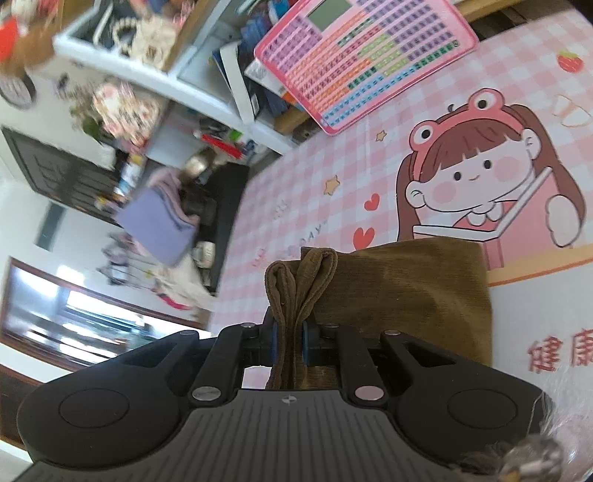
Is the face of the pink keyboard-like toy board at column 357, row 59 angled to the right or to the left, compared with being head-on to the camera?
to the left
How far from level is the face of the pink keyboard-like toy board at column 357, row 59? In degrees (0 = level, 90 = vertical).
64 degrees
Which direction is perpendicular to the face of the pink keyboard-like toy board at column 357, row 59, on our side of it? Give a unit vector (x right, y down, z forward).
(-0.43, 0.66, -0.62)
